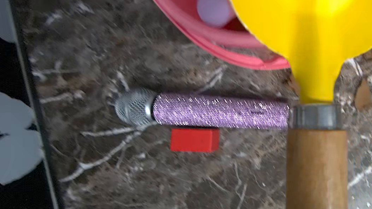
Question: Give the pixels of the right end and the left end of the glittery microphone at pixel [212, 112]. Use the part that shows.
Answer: [288, 117] and [114, 105]

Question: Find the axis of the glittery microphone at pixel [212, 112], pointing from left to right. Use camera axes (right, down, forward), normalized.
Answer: (0.90, 0.07, -0.43)

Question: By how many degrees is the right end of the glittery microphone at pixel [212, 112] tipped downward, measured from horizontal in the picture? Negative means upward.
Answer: 4

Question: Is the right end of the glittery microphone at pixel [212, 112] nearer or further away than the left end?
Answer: Nearer.

